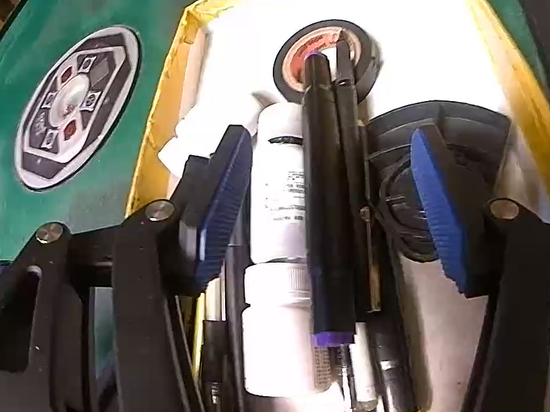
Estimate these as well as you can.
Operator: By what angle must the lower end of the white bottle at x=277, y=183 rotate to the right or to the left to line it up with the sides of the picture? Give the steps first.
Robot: Ends: lower x=276, y=264; upper x=280, y=102
Result: turn it right by 1°
